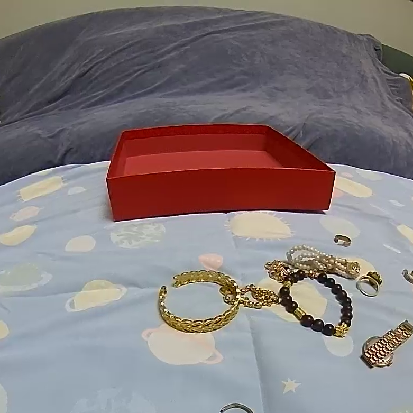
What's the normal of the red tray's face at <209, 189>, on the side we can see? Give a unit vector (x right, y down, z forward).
x=0.16, y=0.42, z=-0.89
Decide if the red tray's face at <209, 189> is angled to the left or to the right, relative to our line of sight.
right
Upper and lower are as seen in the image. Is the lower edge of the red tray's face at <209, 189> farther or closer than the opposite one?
farther
